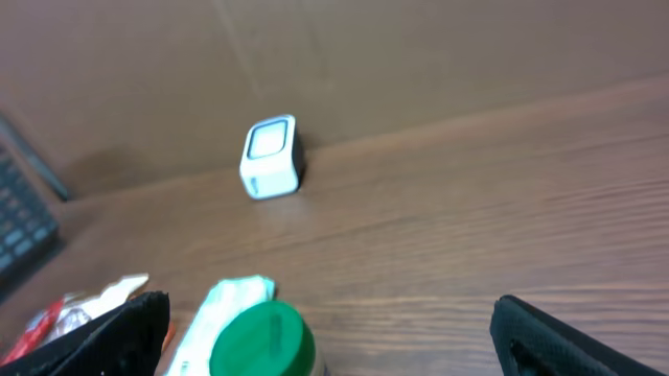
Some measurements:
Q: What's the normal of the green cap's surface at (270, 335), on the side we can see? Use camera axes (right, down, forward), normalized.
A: x=-0.32, y=-0.80, z=-0.51
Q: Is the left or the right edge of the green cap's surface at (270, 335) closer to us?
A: Right
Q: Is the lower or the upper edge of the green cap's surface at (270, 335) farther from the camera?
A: Upper
